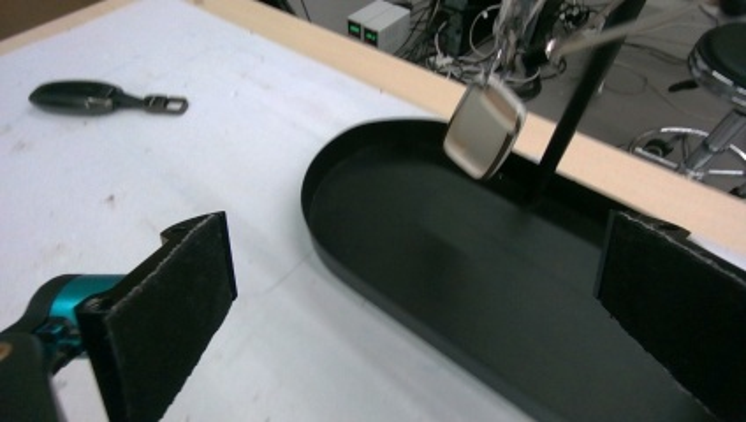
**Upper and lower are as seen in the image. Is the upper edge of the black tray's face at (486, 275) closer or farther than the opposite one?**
Farther.

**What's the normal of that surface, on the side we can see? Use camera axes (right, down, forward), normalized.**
x=-0.02, y=-0.59, z=-0.81

